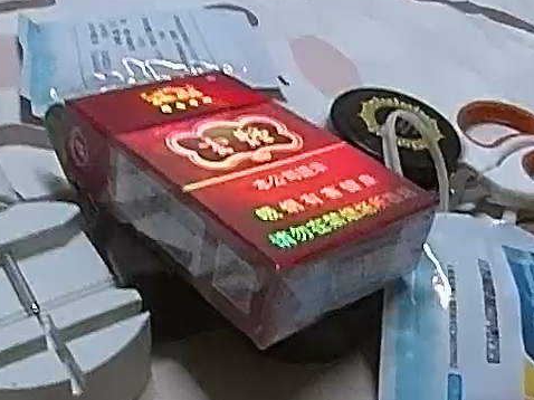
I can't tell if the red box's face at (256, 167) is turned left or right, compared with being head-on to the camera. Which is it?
Right
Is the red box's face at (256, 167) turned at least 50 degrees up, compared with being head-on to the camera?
Yep
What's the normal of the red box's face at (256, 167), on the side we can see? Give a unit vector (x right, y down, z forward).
x=0.16, y=-0.84, z=-0.52
